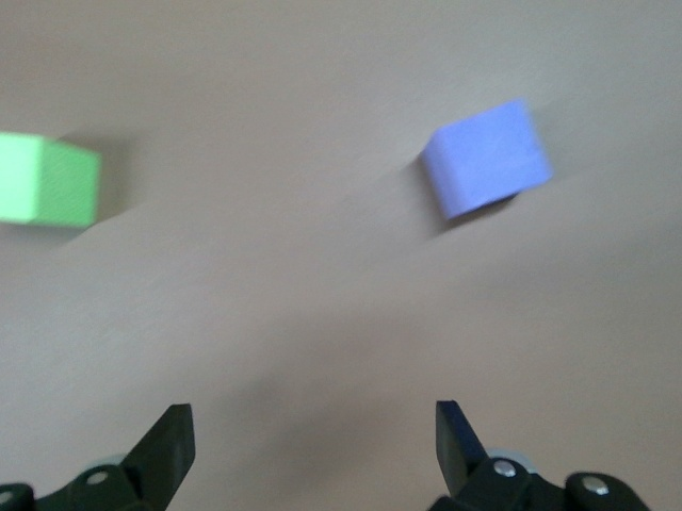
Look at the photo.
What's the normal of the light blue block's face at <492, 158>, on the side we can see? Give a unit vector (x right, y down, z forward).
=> x=-0.08, y=0.02, z=-1.00
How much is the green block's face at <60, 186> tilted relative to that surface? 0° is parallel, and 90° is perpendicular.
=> 88°.
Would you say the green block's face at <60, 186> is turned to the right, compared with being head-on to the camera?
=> Yes.
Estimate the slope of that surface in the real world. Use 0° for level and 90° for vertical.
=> 88°.
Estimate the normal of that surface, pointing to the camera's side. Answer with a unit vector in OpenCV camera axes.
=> x=0.99, y=0.07, z=-0.12
